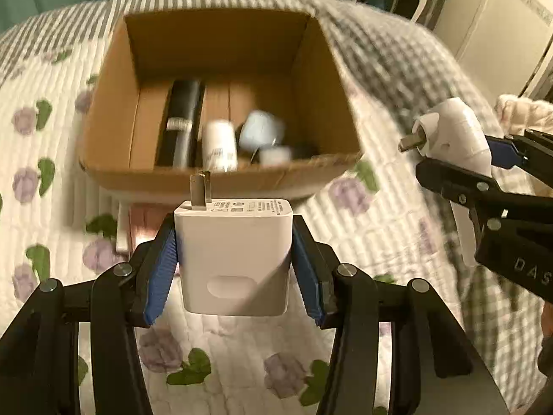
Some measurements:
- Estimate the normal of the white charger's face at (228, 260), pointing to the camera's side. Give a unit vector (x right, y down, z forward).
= x=0.13, y=0.24, z=-0.96
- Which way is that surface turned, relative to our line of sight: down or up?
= down
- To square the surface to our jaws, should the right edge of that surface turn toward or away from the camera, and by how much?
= turn it away from the camera by 3°
